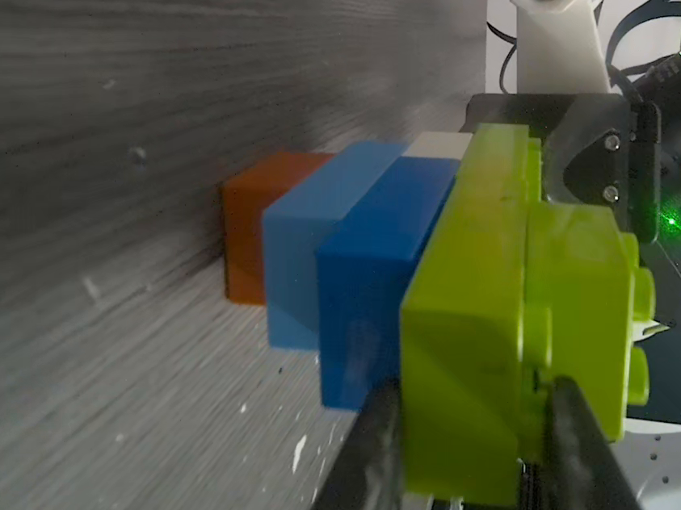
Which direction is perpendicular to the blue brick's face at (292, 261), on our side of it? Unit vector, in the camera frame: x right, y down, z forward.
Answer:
(-0.37, 0.42, -0.83)
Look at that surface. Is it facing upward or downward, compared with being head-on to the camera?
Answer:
Down
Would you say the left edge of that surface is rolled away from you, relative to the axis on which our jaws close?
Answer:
Yes
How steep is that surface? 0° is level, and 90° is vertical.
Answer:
89 degrees
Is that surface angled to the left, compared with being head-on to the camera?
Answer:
Yes
